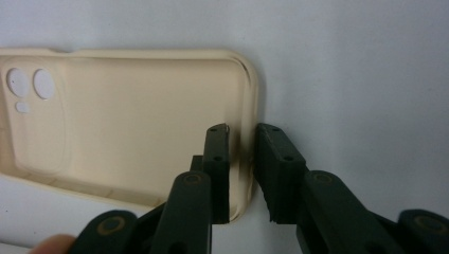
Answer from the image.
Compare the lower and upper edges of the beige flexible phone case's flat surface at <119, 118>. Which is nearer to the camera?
the upper edge
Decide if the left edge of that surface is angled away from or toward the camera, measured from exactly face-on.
away from the camera
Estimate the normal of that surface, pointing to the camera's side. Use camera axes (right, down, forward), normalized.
x=-0.28, y=0.20, z=-0.94
